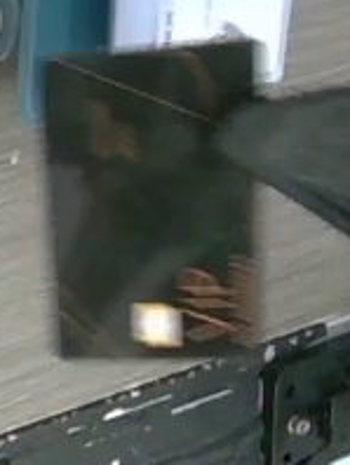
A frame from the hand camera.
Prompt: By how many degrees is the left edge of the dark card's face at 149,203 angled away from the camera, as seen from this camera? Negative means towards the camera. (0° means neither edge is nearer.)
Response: -1

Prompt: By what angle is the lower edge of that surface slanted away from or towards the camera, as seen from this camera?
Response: Away from the camera by 15 degrees.

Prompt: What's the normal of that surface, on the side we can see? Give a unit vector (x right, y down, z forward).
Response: (0.04, 0.28, -0.96)

